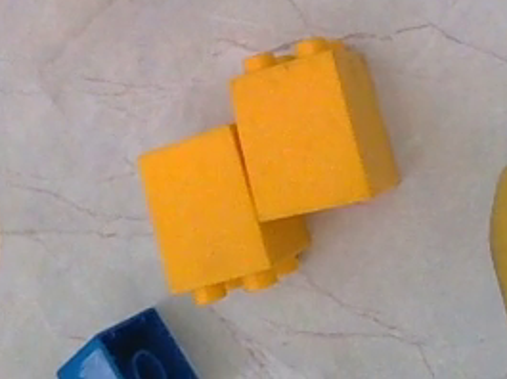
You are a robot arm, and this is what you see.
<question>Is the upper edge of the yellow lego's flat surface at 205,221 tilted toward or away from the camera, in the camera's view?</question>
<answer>toward</answer>
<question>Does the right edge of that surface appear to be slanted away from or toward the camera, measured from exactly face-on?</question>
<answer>toward</answer>
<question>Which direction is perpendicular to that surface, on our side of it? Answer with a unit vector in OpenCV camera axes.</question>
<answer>[-0.41, 0.13, -0.90]</answer>
